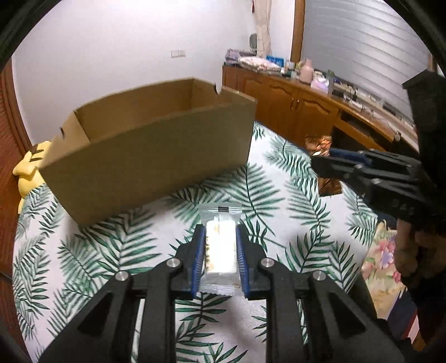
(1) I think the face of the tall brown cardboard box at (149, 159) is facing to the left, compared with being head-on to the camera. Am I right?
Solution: no
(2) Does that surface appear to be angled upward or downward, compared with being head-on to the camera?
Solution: downward
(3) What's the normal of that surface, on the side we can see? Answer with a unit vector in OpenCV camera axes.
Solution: (0.53, 0.64, -0.55)
